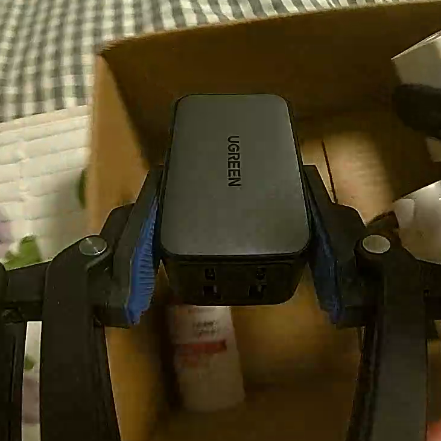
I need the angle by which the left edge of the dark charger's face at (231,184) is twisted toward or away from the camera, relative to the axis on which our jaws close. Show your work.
Normal (right, down, forward): x=-0.02, y=-0.51, z=-0.86
Line between the fingertips: x=1.00, y=0.01, z=-0.01
Result: away by 1°

